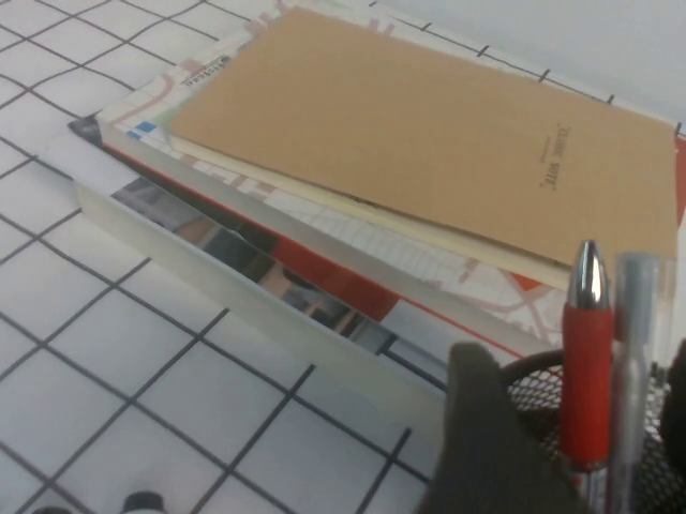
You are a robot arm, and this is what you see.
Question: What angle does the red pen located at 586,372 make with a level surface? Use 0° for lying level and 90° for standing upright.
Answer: 57 deg

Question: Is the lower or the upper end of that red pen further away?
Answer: Lower

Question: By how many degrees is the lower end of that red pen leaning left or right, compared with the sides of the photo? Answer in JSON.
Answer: {"direction": "left", "degrees": 1}

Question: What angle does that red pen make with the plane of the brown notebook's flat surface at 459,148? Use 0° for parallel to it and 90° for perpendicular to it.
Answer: 58 deg

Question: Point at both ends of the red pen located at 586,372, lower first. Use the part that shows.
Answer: 583,511 and 588,241

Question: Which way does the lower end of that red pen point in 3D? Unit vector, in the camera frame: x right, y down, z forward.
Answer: (0.09, 0.96, 0.27)

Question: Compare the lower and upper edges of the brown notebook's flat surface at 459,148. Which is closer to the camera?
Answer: Lower

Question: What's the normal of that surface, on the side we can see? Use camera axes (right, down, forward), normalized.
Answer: (0.13, -0.71, -0.70)

